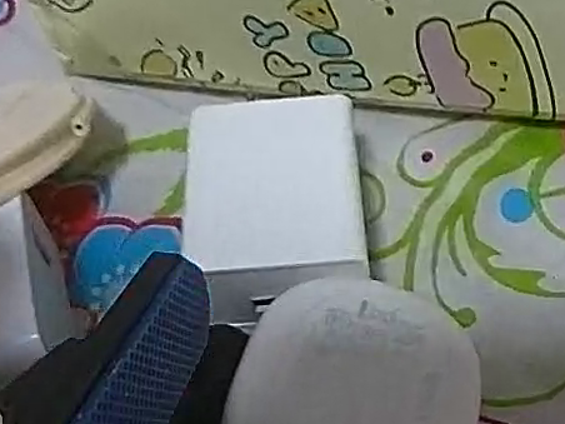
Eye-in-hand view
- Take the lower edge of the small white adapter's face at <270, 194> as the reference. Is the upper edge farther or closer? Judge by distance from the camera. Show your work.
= Normal (right, down, forward): x=-0.17, y=-0.56, z=-0.81
Result: farther
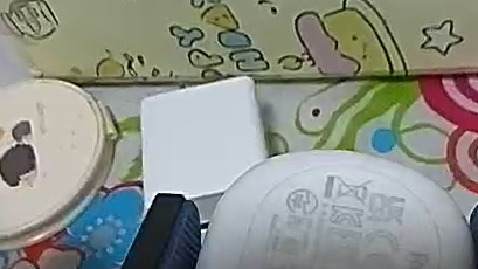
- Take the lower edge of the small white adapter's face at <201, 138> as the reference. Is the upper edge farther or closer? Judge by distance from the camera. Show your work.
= Normal (right, down, forward): x=-0.22, y=-0.61, z=-0.77
Result: farther
